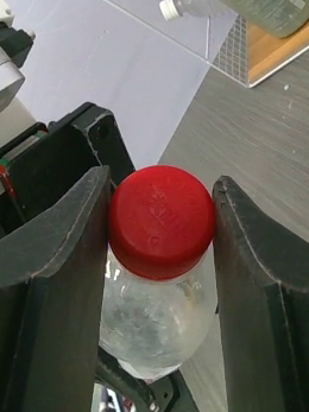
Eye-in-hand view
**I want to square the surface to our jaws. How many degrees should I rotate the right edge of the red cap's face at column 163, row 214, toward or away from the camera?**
Turn it toward the camera by 3°.

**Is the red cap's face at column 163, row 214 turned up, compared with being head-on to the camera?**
Yes.

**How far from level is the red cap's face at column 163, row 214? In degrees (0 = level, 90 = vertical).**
59°.

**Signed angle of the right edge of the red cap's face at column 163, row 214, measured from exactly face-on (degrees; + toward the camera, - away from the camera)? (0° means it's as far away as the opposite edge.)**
-3

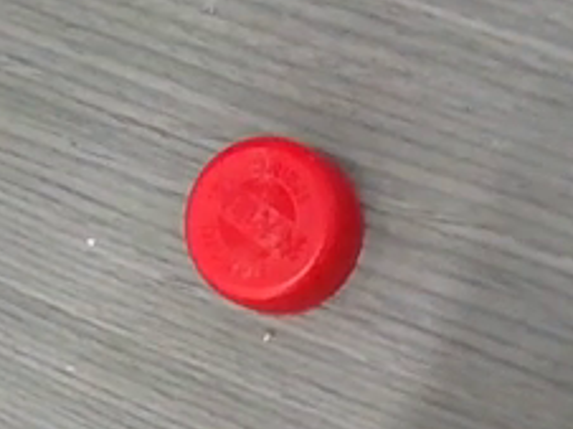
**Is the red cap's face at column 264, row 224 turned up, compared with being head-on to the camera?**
Yes.

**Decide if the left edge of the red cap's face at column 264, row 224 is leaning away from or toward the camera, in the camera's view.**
Away from the camera.

